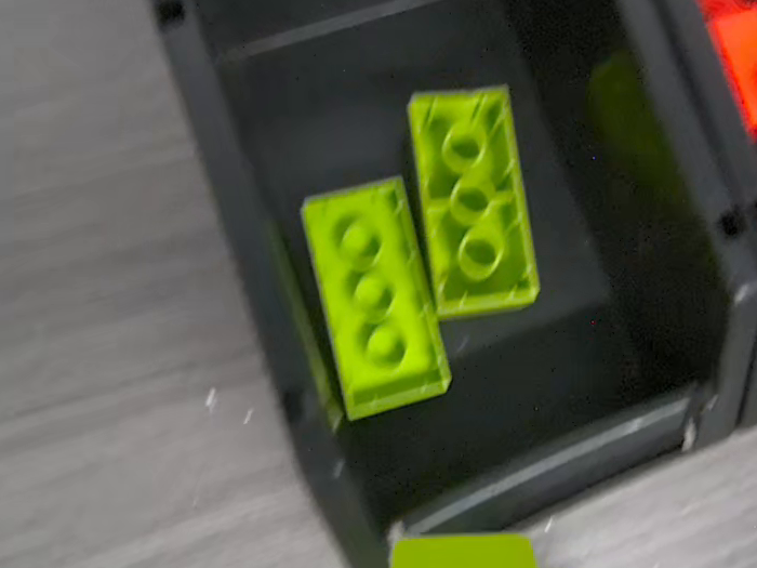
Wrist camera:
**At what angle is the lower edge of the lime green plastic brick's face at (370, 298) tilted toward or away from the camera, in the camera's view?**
6° toward the camera.

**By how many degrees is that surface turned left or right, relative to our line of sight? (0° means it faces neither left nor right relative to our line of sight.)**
1° right.

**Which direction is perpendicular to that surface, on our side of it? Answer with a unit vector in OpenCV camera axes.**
x=0.03, y=-0.13, z=-0.99

